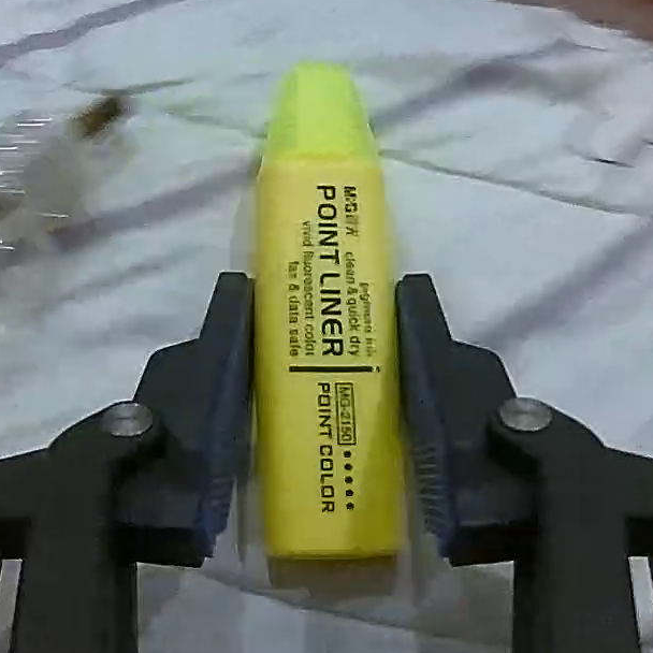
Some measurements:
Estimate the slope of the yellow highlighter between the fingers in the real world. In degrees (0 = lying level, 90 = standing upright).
6 degrees
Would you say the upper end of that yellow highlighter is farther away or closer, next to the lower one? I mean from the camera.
farther away
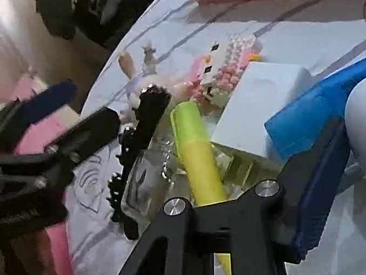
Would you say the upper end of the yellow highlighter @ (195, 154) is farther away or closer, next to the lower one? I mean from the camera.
farther away
